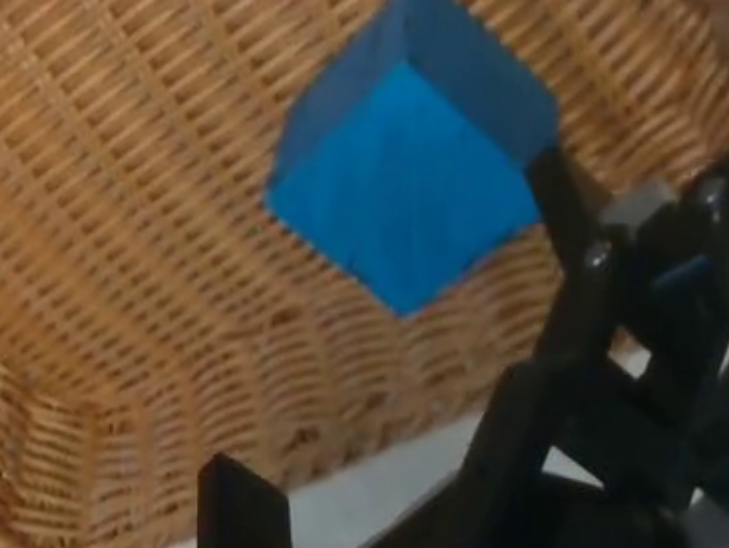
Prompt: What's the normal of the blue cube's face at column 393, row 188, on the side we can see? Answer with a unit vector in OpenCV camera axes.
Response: (-0.18, 0.67, -0.72)

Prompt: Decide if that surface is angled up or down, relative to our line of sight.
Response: Down.

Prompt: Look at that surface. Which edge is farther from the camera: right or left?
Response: Left.

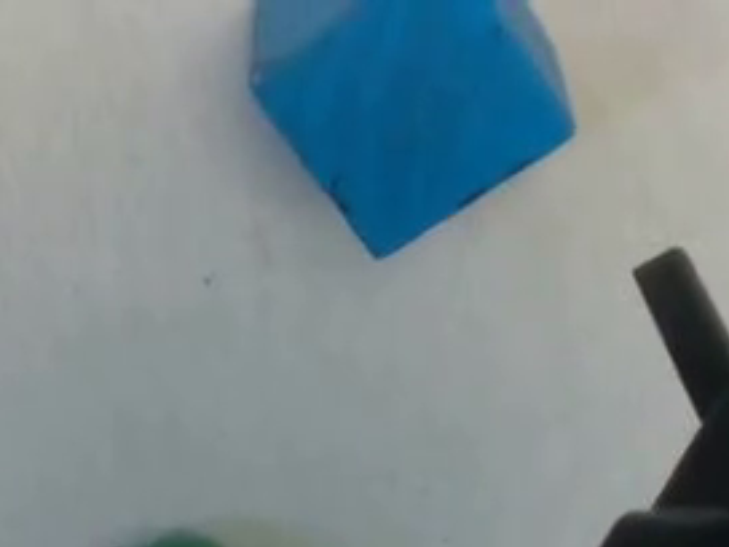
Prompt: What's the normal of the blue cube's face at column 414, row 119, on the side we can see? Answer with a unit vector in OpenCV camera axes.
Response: (0.02, 0.49, -0.87)

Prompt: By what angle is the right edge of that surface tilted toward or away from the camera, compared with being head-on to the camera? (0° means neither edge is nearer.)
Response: 3° away.

